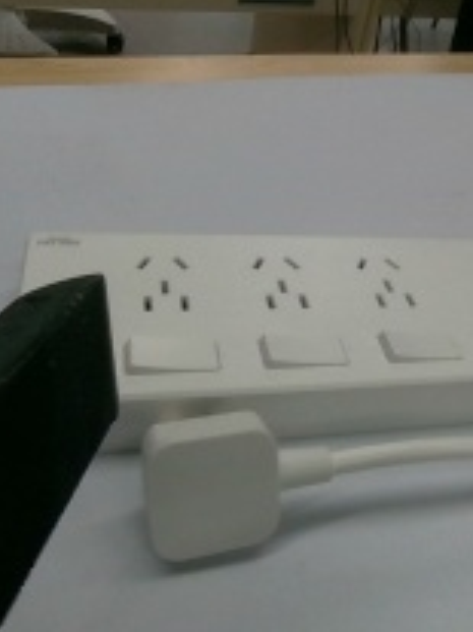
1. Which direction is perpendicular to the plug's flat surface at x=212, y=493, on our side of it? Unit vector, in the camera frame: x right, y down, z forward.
(0.18, 0.31, -0.93)
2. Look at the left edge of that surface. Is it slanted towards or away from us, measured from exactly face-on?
towards
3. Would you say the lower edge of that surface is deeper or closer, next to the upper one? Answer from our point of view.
deeper
